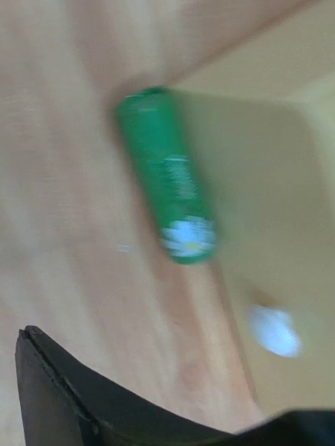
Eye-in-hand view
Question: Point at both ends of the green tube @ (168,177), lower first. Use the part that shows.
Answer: (199,261) and (138,92)

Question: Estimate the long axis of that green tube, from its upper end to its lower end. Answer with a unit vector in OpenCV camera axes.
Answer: [0.31, 0.85, 0.43]

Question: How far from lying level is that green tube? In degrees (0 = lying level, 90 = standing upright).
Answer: 6 deg

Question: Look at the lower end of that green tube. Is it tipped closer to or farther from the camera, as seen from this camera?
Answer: farther

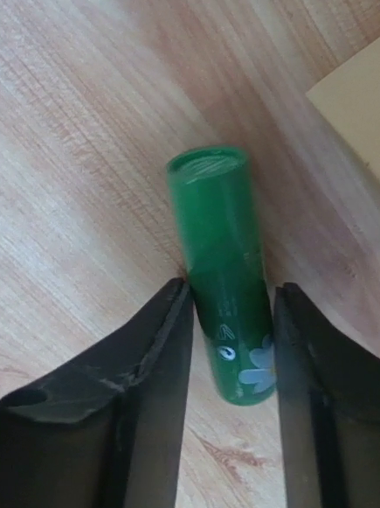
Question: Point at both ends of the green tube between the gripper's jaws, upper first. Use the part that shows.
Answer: (207,147) and (249,404)

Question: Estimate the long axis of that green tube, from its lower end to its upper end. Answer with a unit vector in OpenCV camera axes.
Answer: [-0.17, -0.89, -0.41]

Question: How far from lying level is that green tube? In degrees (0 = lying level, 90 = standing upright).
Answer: 4 deg

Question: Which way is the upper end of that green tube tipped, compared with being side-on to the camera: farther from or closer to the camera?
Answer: closer

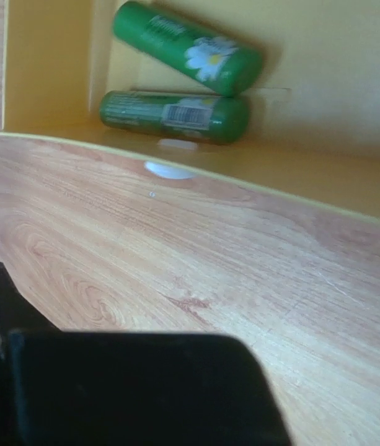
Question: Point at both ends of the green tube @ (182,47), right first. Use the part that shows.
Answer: (256,80) and (114,18)

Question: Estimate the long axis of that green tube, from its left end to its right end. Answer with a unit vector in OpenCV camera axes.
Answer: [0.68, 0.62, -0.40]

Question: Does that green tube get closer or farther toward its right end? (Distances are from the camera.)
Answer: closer

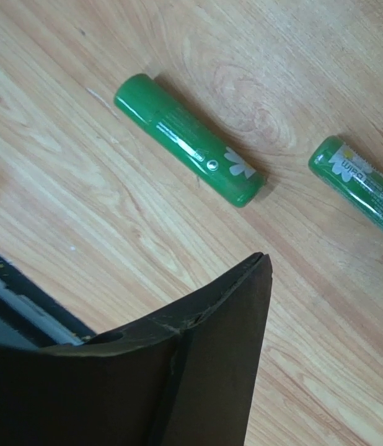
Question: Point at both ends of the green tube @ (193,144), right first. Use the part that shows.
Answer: (253,197) and (123,83)

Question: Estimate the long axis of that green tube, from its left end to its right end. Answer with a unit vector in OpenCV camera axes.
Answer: [0.73, 0.66, -0.17]

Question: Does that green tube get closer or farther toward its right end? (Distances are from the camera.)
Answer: closer

